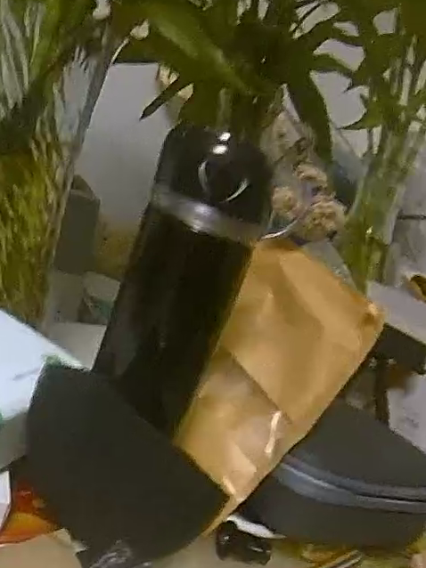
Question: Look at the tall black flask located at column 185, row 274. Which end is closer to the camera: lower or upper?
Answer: Upper.

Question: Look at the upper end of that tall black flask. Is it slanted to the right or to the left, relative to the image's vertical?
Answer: Right.

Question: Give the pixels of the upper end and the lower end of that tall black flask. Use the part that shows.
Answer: column 227, row 128 and column 132, row 419

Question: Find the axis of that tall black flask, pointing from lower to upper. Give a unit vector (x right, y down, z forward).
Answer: (0.37, -0.91, -0.21)

